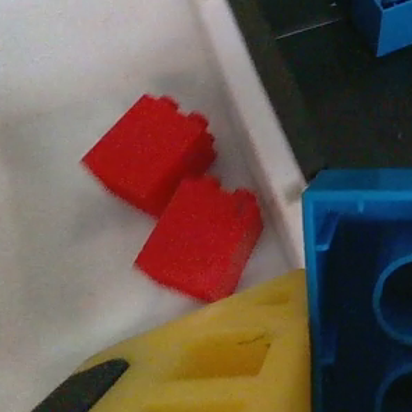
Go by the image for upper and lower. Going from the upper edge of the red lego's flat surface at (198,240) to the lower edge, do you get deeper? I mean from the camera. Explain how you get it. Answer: Normal (right, down, forward): x=-0.19, y=-0.30, z=-0.94
Result: no
